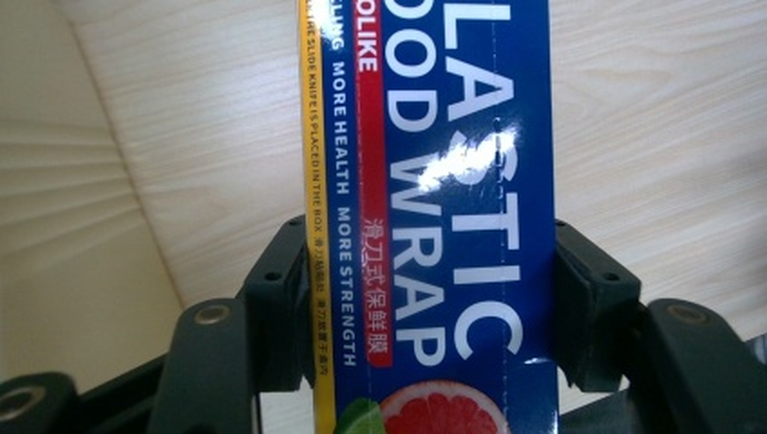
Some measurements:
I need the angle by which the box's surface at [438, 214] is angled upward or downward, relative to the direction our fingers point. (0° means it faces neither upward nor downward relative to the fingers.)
18 deg up
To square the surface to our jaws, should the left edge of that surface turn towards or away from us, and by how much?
turn it 3 deg away from us
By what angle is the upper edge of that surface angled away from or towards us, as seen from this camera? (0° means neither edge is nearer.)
1 deg away
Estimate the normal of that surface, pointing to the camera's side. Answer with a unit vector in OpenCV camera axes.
x=0.06, y=-0.01, z=-1.00
